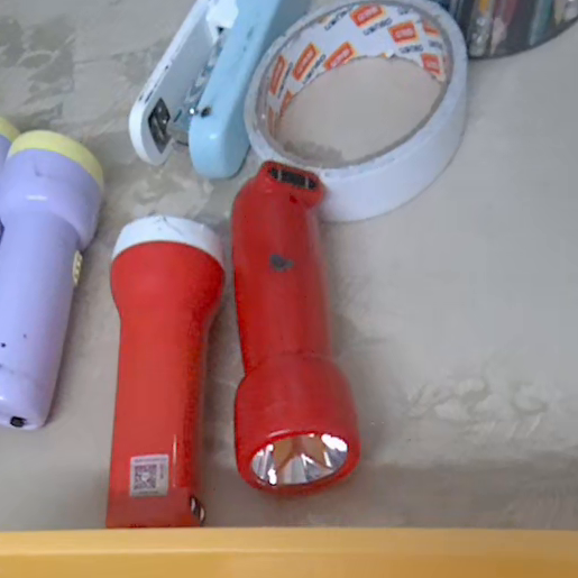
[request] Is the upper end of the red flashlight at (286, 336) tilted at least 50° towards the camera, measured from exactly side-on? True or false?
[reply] false
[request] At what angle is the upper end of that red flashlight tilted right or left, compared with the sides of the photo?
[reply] left by 5°
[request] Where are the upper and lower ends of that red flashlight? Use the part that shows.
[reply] (270, 161) and (300, 492)
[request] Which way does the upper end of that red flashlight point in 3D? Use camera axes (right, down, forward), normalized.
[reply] [-0.10, -0.78, 0.61]
